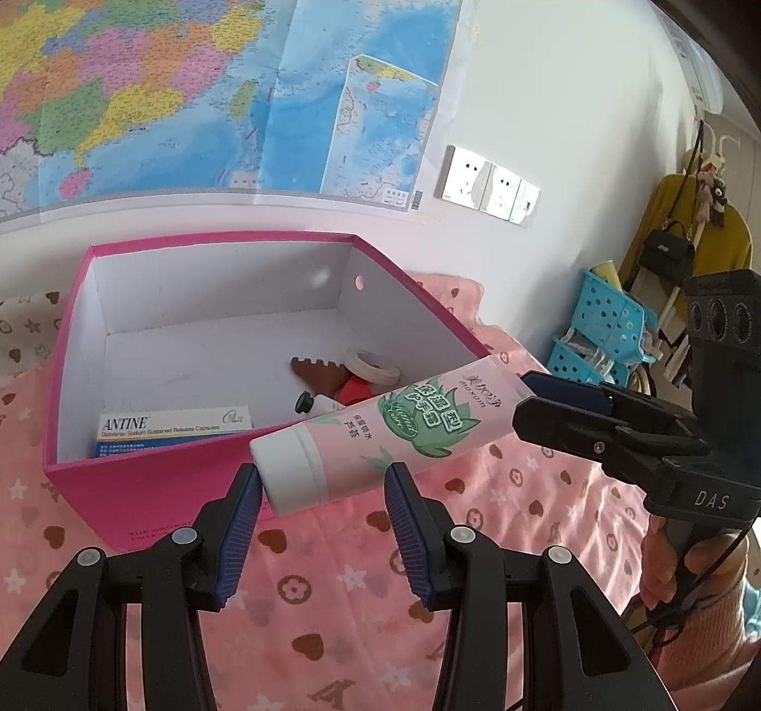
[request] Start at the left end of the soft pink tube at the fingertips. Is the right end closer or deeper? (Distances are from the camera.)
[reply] deeper
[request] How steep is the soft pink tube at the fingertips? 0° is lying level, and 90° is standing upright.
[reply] 7°
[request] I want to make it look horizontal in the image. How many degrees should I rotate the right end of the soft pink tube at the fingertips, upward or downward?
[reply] turn it 22° down
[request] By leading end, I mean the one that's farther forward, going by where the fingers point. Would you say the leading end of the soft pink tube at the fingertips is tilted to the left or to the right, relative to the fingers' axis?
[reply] right
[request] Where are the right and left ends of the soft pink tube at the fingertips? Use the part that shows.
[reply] (x=525, y=376) and (x=260, y=484)
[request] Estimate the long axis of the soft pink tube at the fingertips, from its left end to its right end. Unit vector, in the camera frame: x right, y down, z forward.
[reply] [0.83, -0.23, 0.51]
